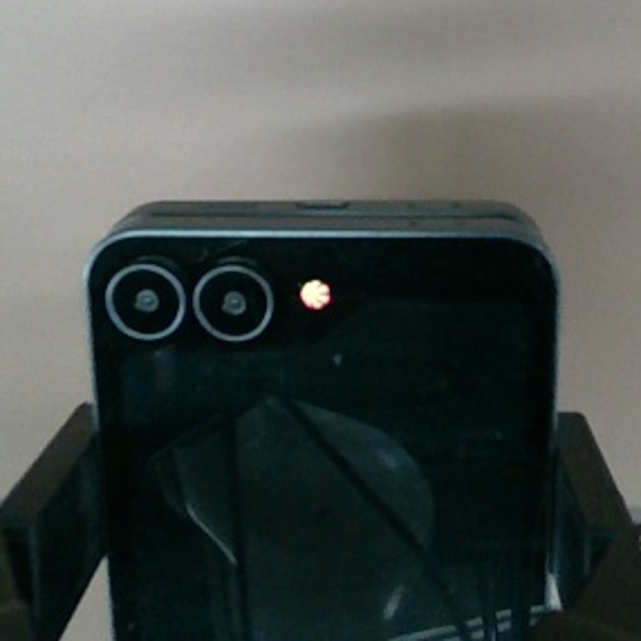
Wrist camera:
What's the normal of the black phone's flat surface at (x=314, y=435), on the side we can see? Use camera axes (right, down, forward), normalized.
(-0.07, 0.38, -0.92)
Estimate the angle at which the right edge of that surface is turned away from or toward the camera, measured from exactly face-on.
5 degrees toward.
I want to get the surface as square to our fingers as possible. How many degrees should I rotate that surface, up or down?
Turn it 4 degrees up.
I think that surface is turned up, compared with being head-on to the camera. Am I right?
No.
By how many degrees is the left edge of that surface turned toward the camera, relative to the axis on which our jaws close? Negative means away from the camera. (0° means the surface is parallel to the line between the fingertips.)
0
